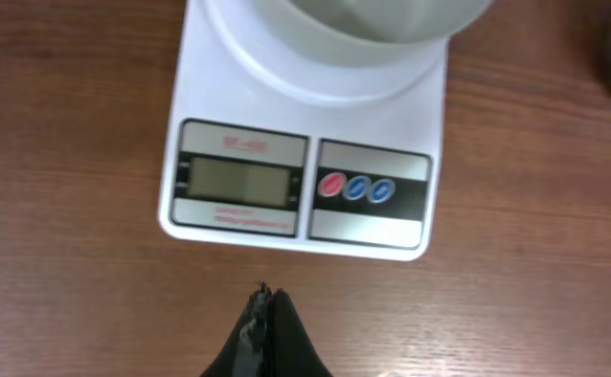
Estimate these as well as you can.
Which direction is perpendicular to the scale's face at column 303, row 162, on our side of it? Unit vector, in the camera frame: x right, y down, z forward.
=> x=0.24, y=0.01, z=-0.97
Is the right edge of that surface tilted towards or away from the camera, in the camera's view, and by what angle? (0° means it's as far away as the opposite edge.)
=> away by 14 degrees
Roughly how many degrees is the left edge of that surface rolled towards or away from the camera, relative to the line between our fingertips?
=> towards by 9 degrees
